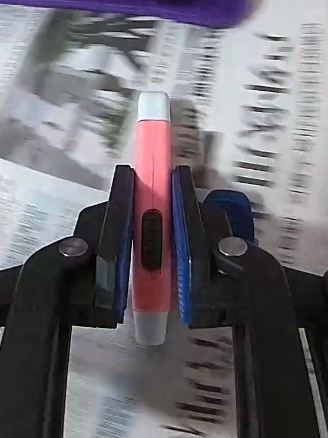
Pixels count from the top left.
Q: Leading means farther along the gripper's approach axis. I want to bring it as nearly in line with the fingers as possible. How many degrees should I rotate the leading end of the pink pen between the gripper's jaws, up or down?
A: Turn it 50° down
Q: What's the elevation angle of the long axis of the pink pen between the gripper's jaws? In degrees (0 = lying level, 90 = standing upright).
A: 7°
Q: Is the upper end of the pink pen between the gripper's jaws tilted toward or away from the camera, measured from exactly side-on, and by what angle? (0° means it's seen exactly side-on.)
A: 4° away from the camera
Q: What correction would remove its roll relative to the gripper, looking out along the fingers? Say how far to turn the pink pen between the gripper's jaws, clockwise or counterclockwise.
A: Turn it 1° counterclockwise
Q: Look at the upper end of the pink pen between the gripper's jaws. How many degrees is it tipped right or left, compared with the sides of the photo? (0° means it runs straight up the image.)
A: 1° right
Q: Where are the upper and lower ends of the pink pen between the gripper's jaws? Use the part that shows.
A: column 153, row 91 and column 149, row 345
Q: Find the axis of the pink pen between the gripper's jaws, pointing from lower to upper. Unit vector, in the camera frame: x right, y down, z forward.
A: x=0.01, y=-1.00, z=0.06
